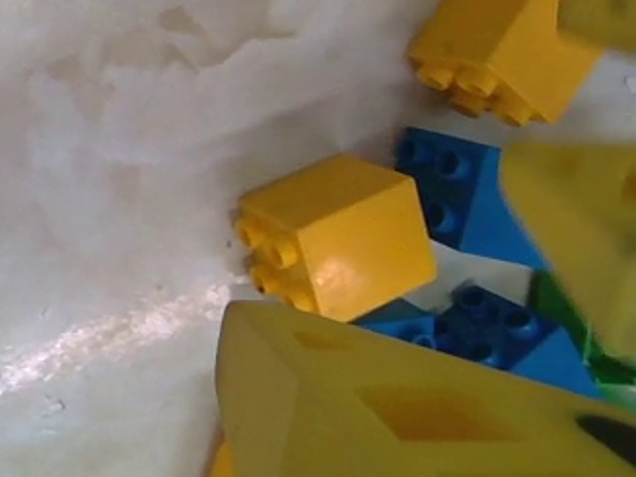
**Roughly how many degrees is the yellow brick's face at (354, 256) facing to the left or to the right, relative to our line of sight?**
to the right by 37 degrees

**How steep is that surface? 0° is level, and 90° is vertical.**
3 degrees

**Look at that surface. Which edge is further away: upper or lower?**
the lower edge

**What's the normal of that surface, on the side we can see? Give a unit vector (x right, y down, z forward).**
x=0.54, y=0.25, z=-0.80

